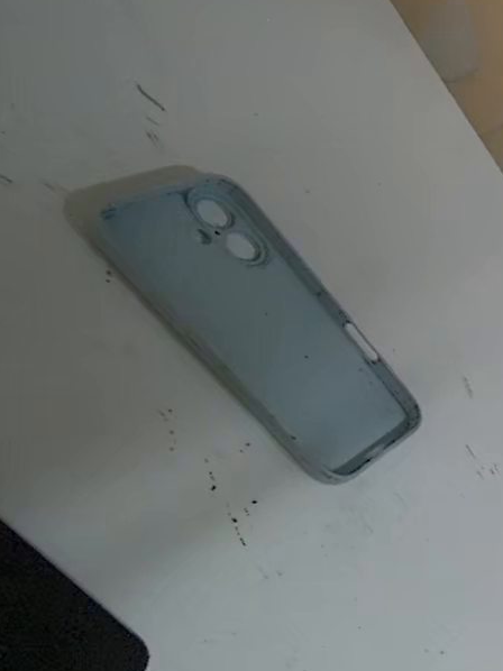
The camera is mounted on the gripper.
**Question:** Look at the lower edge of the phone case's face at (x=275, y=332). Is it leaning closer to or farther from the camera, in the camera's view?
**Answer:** Closer to the camera

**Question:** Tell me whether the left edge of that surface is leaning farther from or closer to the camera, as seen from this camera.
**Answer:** Closer to the camera

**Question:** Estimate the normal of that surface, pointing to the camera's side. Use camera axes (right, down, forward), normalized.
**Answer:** x=0.48, y=-0.43, z=-0.76

